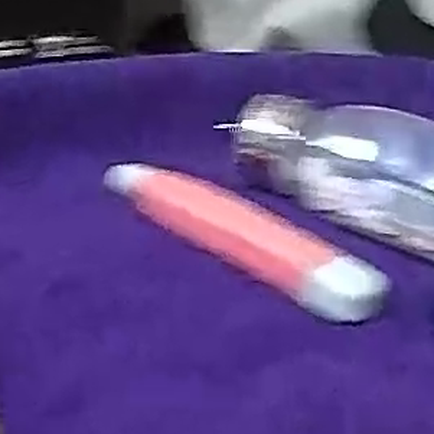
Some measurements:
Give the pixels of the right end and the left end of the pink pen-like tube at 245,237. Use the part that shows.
378,310 and 107,171
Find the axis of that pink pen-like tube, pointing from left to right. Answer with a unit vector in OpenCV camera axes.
[0.75, 0.39, -0.54]
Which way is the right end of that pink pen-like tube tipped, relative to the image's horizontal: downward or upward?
Downward
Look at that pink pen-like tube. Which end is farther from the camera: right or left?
The left end
